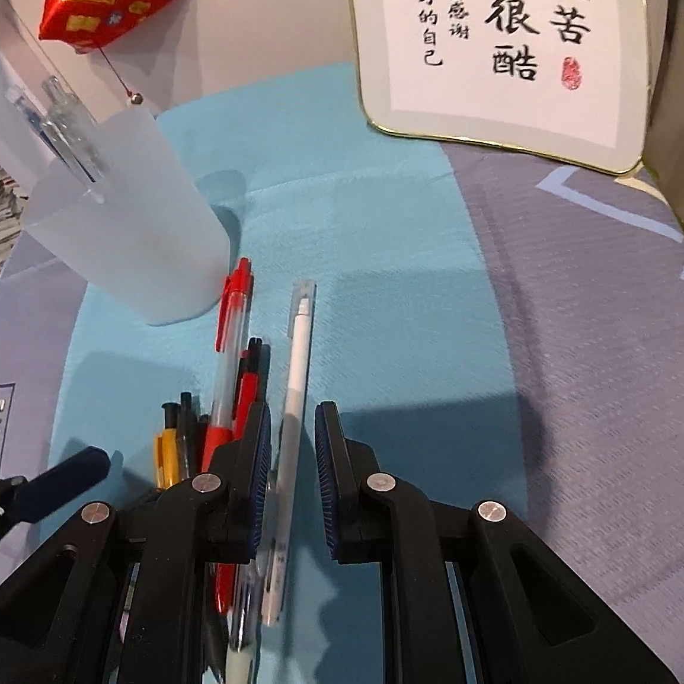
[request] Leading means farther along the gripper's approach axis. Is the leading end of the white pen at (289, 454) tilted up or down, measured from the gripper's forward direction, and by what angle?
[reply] 48 degrees up
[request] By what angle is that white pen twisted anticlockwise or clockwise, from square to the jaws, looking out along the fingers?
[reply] 7 degrees clockwise
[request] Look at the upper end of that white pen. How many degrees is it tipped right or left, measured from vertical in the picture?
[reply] 6 degrees right
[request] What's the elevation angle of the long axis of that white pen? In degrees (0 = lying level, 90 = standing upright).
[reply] 1 degree
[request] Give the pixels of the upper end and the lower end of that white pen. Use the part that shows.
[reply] (305, 279) and (271, 625)
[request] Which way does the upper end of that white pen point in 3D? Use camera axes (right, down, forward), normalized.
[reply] (0.03, -0.91, 0.41)
